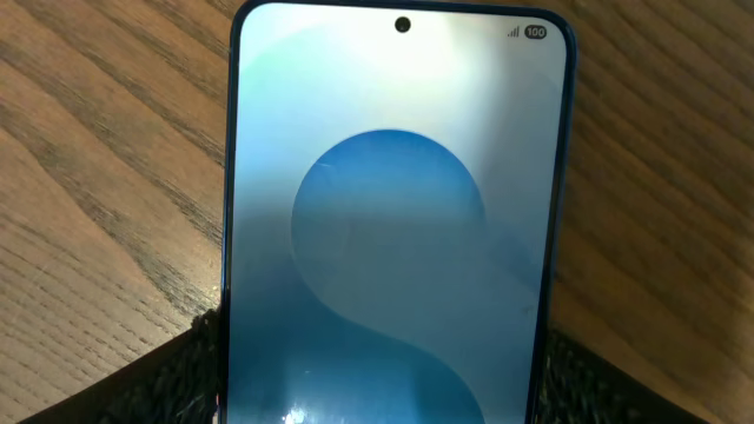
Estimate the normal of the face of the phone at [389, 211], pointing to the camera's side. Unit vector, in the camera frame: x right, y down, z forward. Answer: x=-0.03, y=0.10, z=-0.99
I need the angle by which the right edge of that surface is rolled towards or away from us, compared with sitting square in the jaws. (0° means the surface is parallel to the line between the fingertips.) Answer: towards by 1°
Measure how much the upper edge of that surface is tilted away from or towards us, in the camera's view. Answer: towards by 6°
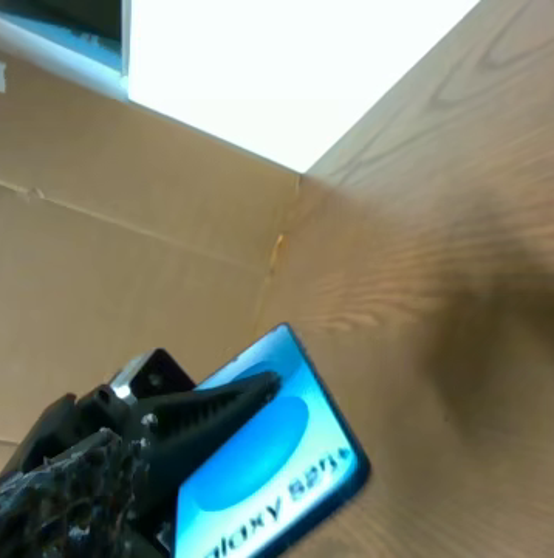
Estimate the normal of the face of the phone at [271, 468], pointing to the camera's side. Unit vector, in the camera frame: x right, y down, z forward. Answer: x=-0.58, y=-0.76, z=-0.28
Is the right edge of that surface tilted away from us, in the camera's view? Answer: no
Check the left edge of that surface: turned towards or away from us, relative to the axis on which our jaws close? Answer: away
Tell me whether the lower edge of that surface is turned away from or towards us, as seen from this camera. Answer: towards
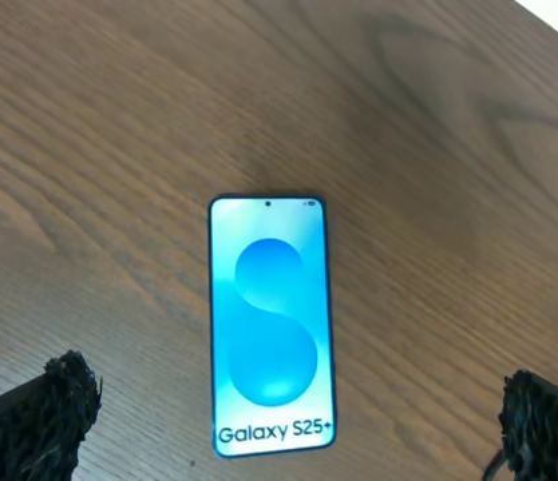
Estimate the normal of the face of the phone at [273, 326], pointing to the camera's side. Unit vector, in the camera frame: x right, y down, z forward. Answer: x=0.15, y=-0.12, z=-0.98
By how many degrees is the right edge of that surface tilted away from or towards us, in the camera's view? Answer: away by 8°
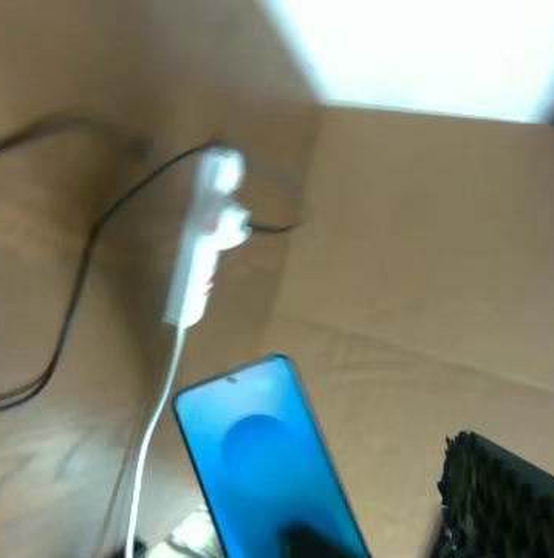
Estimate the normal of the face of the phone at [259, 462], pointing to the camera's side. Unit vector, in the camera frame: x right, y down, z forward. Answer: x=0.23, y=-0.23, z=-0.95
